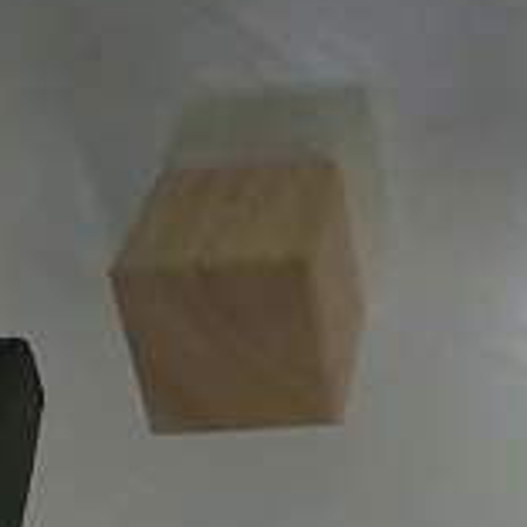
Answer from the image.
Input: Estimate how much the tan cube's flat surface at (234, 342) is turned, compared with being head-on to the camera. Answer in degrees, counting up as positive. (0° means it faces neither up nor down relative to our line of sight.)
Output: -31
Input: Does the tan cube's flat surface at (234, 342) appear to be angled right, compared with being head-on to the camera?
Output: No.
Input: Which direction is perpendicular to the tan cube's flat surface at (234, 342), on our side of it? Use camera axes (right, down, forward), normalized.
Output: x=-0.12, y=0.46, z=-0.88
